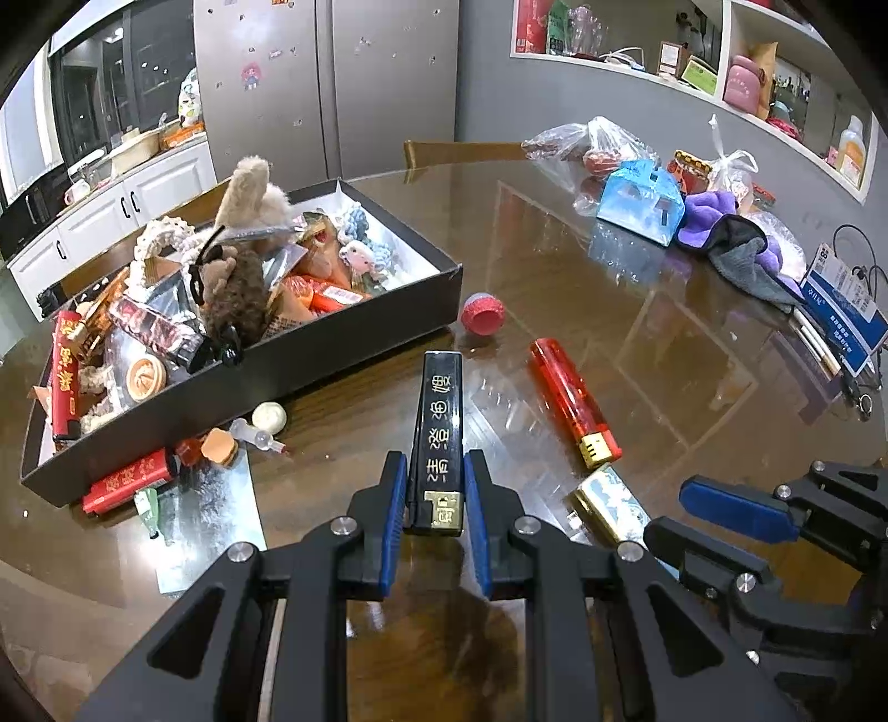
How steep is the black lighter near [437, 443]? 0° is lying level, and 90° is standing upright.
2 degrees

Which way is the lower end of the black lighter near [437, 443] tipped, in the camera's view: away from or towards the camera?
Towards

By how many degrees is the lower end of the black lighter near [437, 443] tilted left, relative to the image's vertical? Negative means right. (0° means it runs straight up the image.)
4

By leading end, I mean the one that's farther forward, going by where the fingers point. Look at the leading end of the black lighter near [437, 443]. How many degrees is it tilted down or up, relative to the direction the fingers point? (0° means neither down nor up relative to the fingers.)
37 degrees up

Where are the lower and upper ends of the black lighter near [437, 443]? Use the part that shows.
[430, 534] and [444, 351]

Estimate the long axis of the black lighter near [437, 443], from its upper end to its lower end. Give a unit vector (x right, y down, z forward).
[-0.06, 0.77, -0.63]

